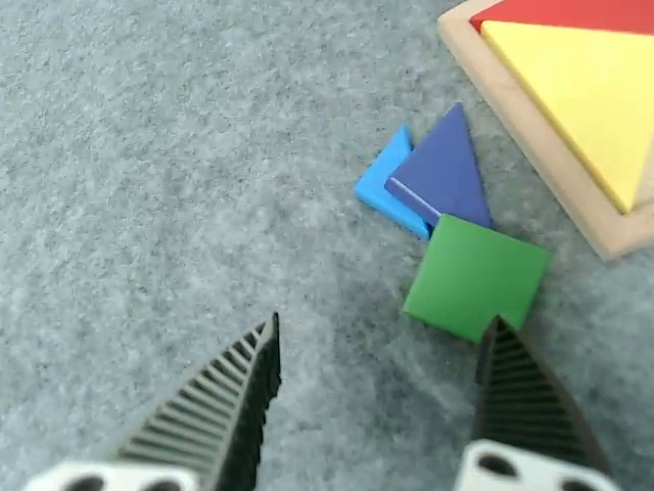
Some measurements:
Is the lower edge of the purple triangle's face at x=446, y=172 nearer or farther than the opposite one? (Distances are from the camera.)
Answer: nearer
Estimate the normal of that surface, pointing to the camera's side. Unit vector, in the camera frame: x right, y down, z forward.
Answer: [0.00, -0.37, -0.93]
